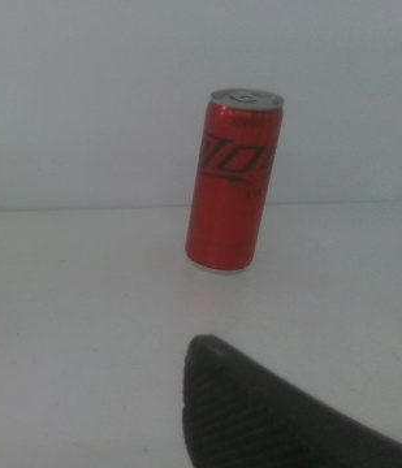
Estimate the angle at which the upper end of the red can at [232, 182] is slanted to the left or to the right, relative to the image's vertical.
12 degrees right
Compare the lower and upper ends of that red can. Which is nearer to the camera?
upper
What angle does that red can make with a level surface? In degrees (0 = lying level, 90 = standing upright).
80 degrees
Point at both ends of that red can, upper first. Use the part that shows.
[252, 89] and [213, 270]
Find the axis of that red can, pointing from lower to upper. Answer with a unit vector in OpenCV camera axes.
x=0.14, y=-0.81, z=-0.57
